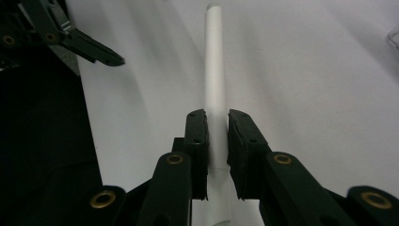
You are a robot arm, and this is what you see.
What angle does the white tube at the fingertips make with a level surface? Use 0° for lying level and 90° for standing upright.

3°.

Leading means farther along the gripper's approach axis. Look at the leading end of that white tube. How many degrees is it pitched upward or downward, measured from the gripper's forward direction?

51° up.

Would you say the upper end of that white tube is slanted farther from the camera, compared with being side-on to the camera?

Yes.

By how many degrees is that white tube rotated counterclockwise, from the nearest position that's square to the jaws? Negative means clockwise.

0

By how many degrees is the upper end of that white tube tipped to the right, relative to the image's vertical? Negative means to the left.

-2

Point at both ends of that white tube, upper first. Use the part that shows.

(212, 3) and (220, 225)

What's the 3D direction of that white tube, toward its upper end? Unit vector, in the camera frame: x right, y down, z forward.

x=0.00, y=-0.94, z=0.35

